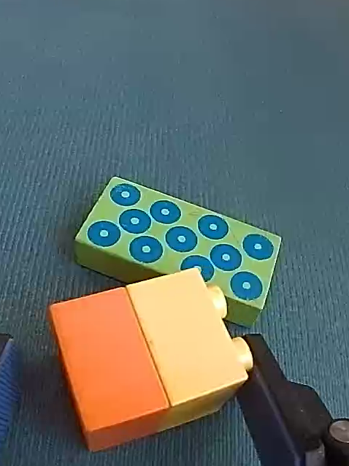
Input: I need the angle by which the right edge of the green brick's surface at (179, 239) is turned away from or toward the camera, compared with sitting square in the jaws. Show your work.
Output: Normal (right, down, forward): x=0.13, y=-0.58, z=-0.81
Line between the fingertips: x=0.99, y=0.01, z=0.11
Result: 2 deg away from the camera
